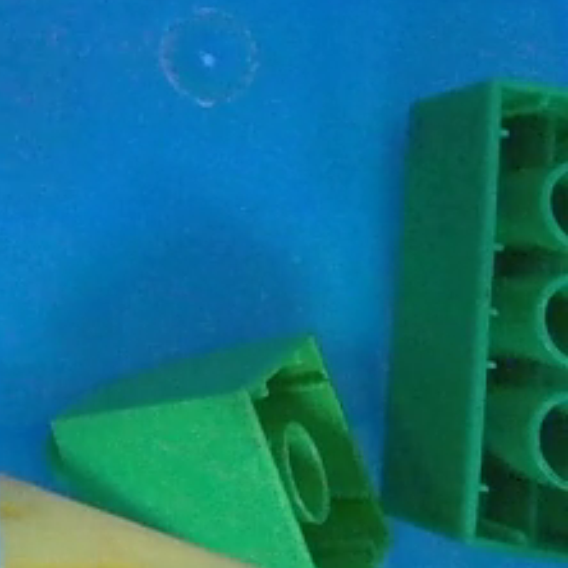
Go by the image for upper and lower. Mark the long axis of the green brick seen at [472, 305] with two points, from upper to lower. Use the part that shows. [475, 83] and [470, 540]
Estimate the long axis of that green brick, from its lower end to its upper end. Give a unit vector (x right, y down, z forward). (0.08, -0.99, 0.11)
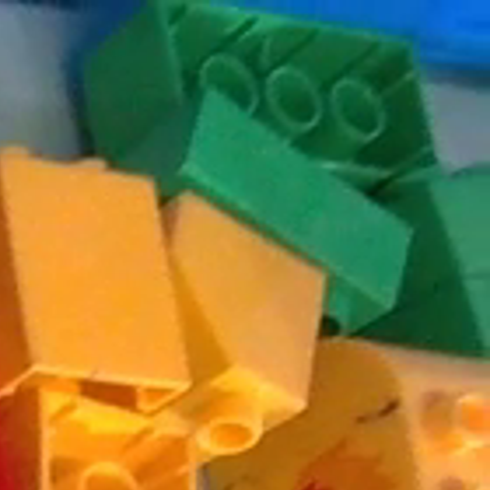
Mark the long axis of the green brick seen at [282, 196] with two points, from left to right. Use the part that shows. [155, 110] and [416, 285]
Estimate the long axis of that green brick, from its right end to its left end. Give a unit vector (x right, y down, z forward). (-0.71, -0.56, -0.42)
